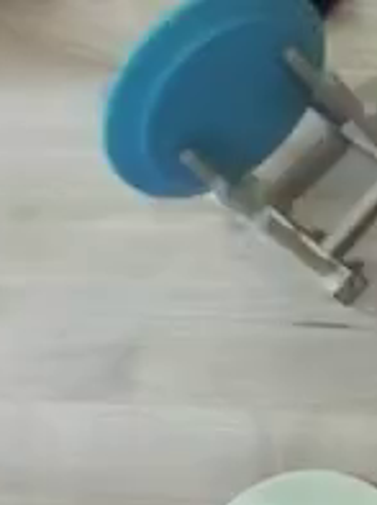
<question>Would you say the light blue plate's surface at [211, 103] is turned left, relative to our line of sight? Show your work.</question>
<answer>Normal (right, down, forward): x=0.62, y=0.61, z=-0.50
Result: No.</answer>
